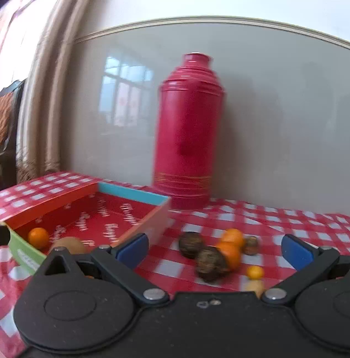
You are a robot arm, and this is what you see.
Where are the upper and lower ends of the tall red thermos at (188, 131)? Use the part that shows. (199, 52) and (180, 210)
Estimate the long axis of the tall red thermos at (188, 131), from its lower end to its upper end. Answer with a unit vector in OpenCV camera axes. [0.07, -0.96, -0.28]
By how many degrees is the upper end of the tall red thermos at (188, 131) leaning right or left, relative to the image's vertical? right by 7 deg
